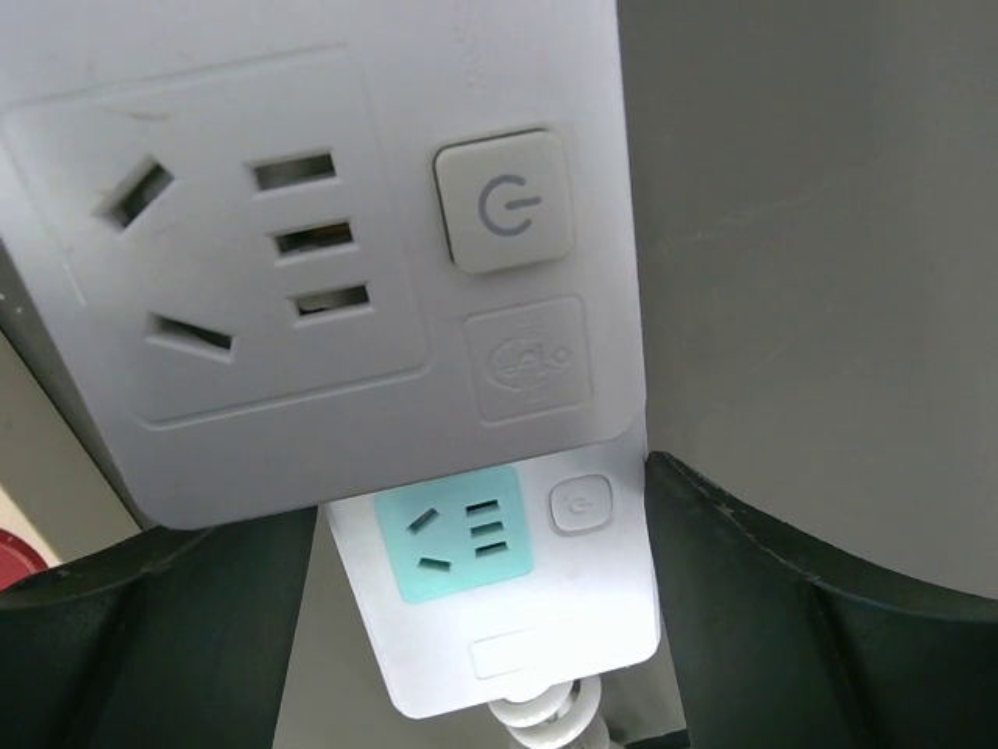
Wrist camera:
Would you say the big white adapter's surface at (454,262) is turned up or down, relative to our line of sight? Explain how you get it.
Normal (right, down, forward): (0.16, 0.36, -0.92)
Result: down
